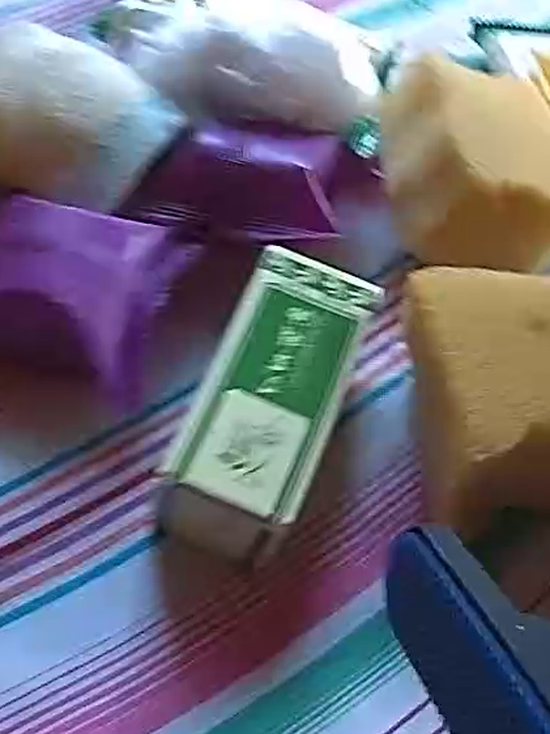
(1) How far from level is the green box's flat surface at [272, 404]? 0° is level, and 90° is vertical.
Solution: 2 degrees.
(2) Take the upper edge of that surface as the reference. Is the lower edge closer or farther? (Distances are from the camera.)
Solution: Closer.
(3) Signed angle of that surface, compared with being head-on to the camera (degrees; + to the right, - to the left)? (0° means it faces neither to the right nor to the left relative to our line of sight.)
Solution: 10
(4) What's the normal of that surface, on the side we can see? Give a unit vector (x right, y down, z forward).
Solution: [0.15, -0.48, -0.86]
